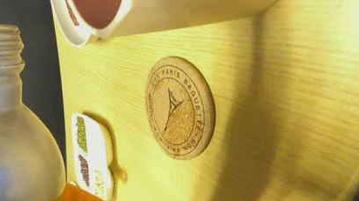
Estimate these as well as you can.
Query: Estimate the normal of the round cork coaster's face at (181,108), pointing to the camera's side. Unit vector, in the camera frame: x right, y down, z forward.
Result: [-0.74, 0.25, -0.63]
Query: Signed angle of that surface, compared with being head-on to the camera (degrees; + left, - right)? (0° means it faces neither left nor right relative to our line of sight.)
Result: 49
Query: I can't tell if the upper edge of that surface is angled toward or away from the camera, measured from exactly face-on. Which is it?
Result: Toward the camera
